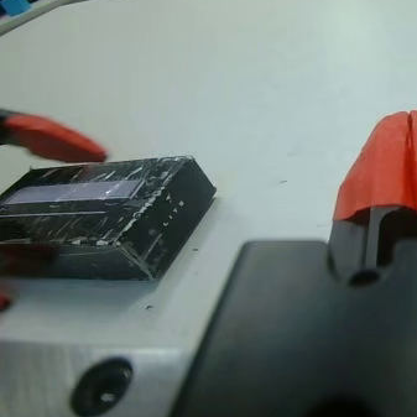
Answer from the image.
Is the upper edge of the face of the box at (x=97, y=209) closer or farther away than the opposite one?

farther away

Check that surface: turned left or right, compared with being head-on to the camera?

left

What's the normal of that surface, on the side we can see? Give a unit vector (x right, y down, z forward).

[-0.46, -0.69, -0.55]

